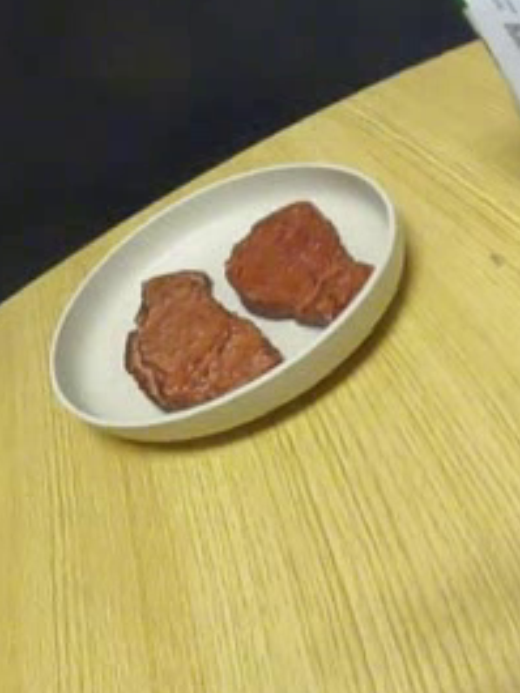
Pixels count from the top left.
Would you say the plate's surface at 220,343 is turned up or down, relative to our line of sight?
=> Up
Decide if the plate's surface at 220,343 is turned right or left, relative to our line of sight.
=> Left
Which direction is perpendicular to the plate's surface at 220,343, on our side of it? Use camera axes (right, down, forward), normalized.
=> (-0.48, -0.64, -0.60)
